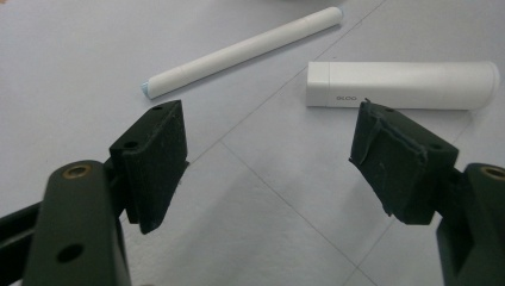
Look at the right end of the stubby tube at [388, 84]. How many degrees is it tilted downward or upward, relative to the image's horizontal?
Down by 1°
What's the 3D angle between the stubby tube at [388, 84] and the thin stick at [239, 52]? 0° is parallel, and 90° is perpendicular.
32°
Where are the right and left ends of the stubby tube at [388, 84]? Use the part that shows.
[498, 87] and [307, 82]
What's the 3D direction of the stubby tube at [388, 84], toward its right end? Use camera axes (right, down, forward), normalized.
[0.98, 0.07, -0.20]
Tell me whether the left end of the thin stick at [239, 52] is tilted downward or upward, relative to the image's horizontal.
Down
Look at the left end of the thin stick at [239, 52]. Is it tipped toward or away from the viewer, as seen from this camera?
Toward
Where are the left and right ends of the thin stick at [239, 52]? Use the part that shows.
[142, 90] and [342, 12]
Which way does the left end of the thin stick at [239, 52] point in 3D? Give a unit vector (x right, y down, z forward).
[-0.92, 0.39, -0.09]
